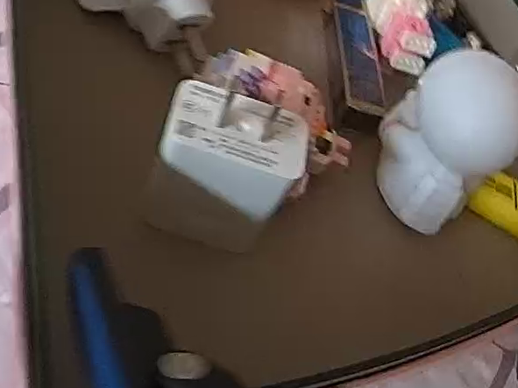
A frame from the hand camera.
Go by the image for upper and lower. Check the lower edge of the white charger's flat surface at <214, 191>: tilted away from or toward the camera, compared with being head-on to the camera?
Away
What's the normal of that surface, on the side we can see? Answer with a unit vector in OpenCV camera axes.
(-0.11, 0.81, -0.58)
